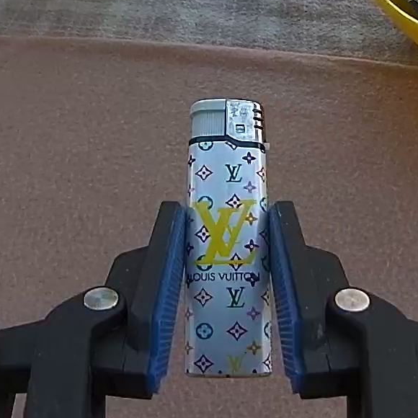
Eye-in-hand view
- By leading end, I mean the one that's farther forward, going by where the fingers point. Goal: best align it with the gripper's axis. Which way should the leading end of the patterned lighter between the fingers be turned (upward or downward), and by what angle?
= turn it downward by 52°
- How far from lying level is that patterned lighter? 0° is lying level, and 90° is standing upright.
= 12°
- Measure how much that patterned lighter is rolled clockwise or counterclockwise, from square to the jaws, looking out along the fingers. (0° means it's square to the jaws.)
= clockwise by 1°
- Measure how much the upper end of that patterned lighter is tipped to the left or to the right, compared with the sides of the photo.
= to the right by 1°
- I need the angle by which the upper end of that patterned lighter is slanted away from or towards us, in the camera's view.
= away from us by 6°
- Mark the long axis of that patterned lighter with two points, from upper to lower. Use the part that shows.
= 229,99 and 225,376
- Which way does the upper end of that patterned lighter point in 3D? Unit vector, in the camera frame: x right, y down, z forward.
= [0.03, -0.99, 0.16]
